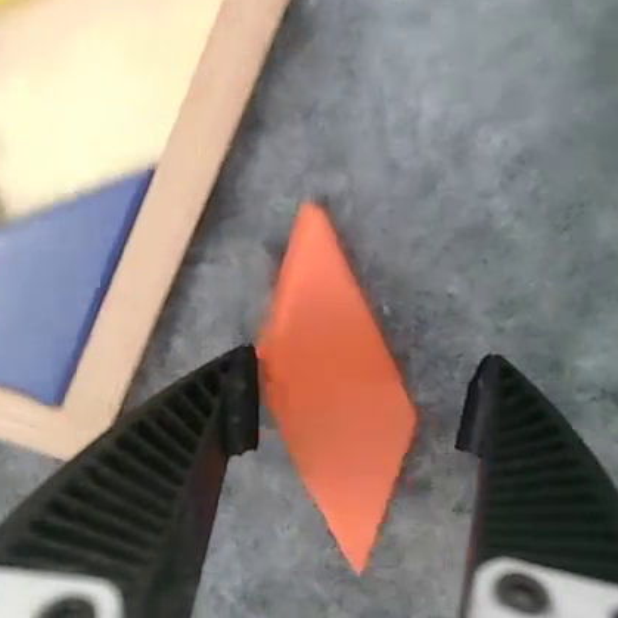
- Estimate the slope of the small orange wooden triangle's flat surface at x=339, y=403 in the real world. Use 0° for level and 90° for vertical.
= 6°
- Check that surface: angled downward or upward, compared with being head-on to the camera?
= down
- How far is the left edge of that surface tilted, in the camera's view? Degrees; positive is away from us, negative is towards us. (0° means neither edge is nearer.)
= -15
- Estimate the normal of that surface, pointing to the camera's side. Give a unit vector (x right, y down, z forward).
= x=0.20, y=0.26, z=-0.95
